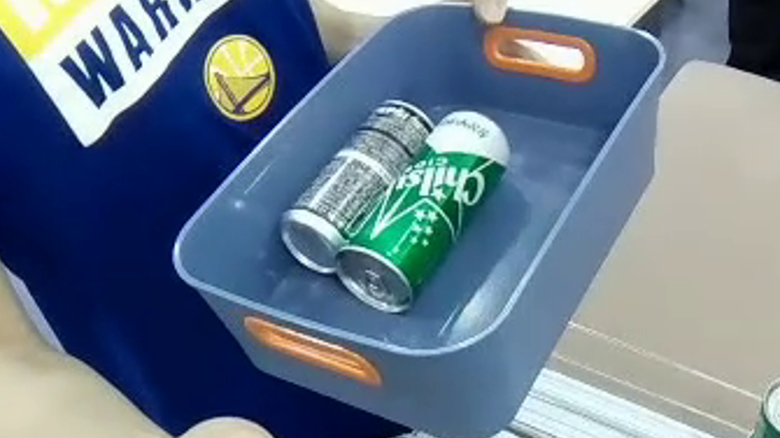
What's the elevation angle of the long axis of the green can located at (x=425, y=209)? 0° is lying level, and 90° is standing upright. 4 degrees.
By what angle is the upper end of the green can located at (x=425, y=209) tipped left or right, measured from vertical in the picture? Right by 37 degrees.
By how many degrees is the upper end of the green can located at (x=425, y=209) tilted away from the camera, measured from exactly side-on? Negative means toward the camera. 31
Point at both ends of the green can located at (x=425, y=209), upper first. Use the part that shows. (x=493, y=121) and (x=360, y=299)
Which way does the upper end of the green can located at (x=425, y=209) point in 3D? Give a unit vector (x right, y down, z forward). x=0.52, y=-0.70, z=0.48
